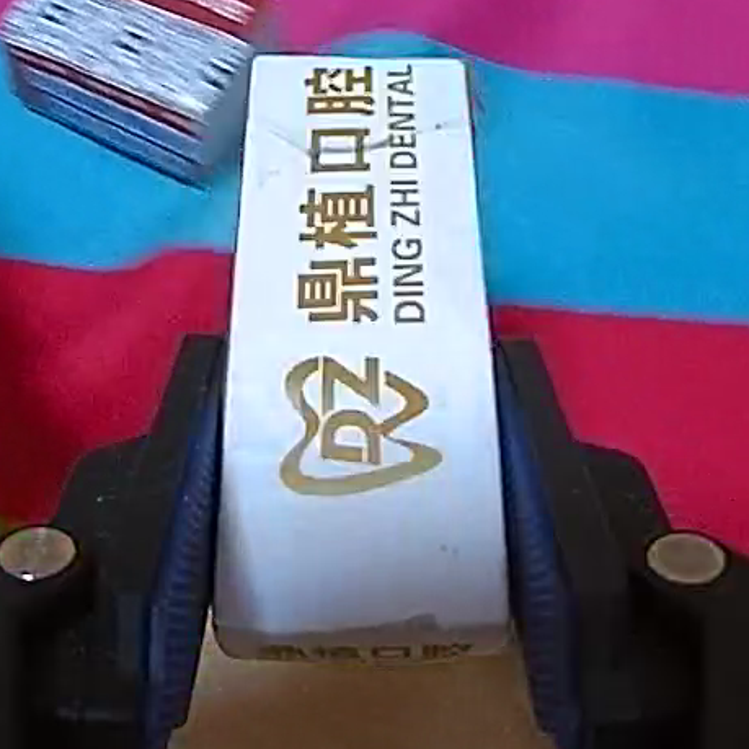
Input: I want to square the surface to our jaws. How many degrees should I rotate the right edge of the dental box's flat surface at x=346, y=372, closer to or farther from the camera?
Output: turn it farther from the camera by 3°
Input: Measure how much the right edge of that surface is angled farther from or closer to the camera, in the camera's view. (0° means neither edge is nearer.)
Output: closer to the camera by 4°
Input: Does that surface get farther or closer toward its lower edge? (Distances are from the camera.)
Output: closer
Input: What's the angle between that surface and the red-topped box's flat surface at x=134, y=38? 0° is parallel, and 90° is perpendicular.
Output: 12°
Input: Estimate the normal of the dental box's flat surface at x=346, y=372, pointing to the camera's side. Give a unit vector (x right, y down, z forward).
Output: x=-0.04, y=-0.44, z=-0.90
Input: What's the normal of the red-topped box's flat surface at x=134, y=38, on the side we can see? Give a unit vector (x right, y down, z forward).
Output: x=0.00, y=-0.25, z=-0.97
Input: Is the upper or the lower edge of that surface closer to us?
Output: the lower edge
